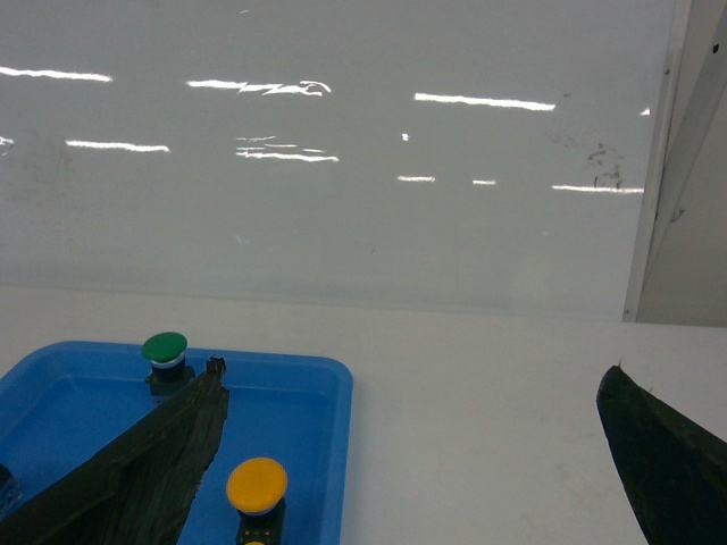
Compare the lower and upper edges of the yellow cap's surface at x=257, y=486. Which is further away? The upper edge
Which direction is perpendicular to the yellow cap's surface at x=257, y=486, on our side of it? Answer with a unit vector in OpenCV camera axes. x=0.05, y=-0.83, z=-0.55
